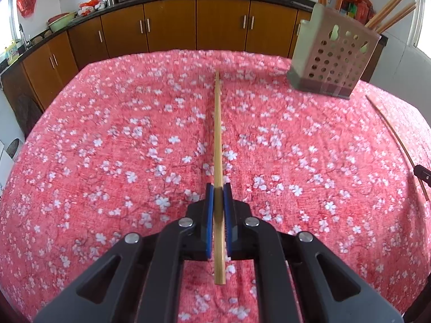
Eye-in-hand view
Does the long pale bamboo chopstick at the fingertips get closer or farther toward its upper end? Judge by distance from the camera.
Farther
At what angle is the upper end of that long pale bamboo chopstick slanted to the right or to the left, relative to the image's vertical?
Left by 1 degree
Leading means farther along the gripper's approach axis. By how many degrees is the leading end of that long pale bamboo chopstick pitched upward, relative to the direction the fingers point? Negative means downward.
33
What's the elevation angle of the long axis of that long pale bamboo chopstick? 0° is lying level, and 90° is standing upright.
3 degrees
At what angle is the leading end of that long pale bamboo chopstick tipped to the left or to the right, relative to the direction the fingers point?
0 degrees
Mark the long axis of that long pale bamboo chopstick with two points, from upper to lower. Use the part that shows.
217,71 and 219,284
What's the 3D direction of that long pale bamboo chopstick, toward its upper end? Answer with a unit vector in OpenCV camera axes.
(0.00, -0.80, 0.60)
